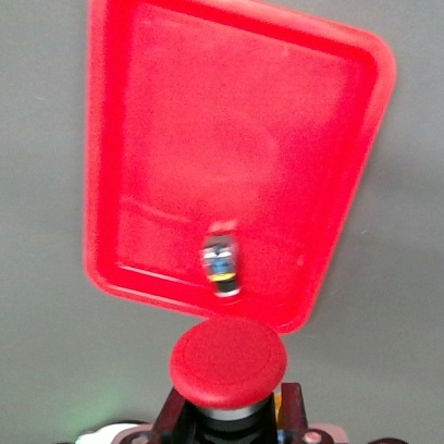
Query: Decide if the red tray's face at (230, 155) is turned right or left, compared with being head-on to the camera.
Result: Left.
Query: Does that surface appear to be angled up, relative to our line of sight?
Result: No.
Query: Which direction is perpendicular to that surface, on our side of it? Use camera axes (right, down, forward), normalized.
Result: [-0.18, 0.42, -0.89]
